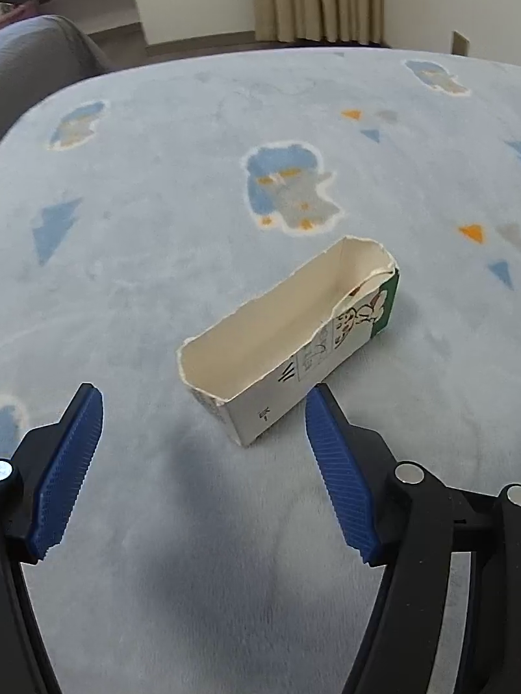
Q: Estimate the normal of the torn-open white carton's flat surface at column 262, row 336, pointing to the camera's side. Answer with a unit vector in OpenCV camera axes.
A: (0.04, -0.40, -0.92)
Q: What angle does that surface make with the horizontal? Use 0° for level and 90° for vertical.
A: 7°
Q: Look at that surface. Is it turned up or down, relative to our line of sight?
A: up
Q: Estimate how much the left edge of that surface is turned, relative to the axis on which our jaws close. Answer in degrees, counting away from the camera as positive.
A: 5
